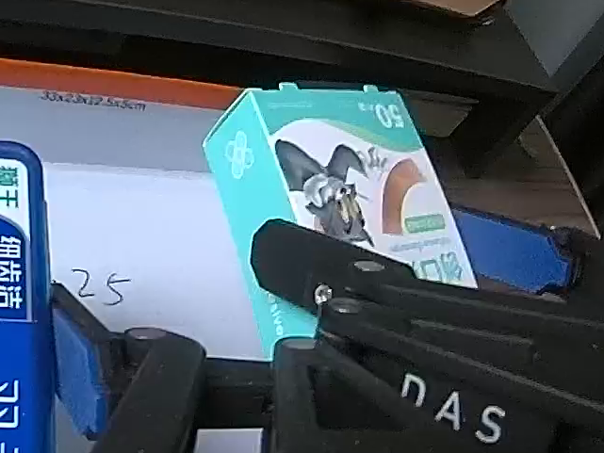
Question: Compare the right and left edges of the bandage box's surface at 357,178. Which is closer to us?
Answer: Left.

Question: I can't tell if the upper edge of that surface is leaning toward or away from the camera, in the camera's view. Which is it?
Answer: Away.

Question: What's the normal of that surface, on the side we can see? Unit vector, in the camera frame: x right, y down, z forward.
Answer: (0.56, -0.42, -0.71)

